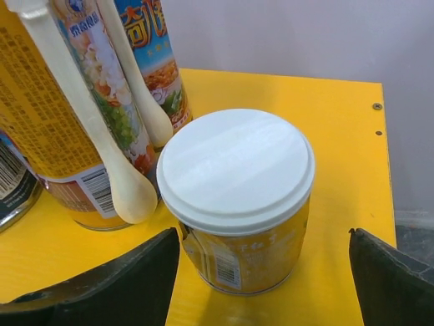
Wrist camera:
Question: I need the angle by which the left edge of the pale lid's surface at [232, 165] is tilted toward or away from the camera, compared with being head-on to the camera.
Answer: Away by 6 deg

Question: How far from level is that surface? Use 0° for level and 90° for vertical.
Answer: 2 deg

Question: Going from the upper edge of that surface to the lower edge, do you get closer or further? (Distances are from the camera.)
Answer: Closer

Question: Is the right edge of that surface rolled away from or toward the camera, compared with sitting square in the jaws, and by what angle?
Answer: 0 deg

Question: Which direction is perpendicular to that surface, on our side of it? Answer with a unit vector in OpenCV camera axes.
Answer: x=-0.11, y=-0.68, z=-0.72

